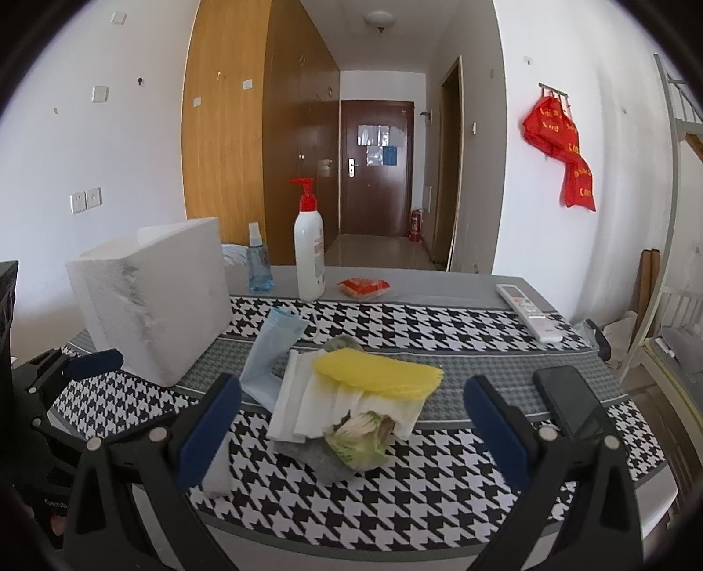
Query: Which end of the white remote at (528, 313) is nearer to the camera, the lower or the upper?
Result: the lower end
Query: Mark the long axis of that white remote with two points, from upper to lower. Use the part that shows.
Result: (499, 281) and (556, 345)
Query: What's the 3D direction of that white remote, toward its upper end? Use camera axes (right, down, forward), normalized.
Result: (0.06, -0.41, 0.91)
